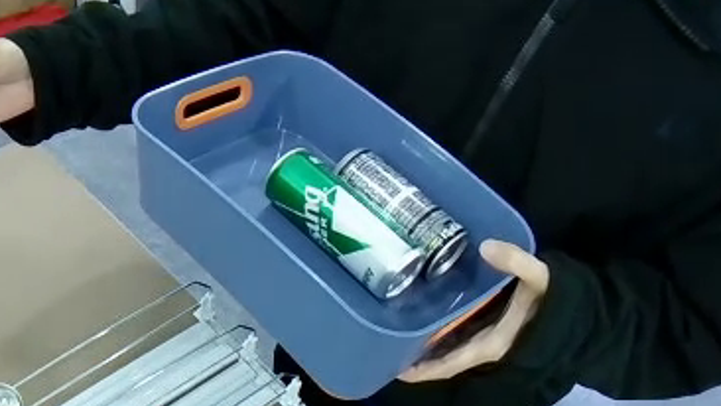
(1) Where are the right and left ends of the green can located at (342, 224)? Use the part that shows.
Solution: (407, 288) and (275, 163)
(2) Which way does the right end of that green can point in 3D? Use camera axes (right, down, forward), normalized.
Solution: [0.68, 0.63, -0.37]
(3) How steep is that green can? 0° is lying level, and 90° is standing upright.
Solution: 3 deg
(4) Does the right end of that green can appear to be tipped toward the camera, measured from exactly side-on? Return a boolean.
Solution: true
